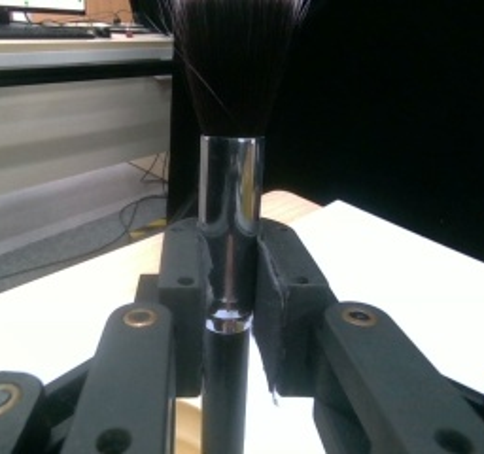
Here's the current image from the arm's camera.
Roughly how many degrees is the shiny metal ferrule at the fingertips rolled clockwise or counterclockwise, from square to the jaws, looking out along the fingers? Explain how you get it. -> Ends: upper (233, 137); lower (232, 332)
Axis, lower to upper (right, down, forward): [0.01, -0.99, -0.14]
Fingers: [-0.12, -0.30, 0.95]
Result: 1° counterclockwise
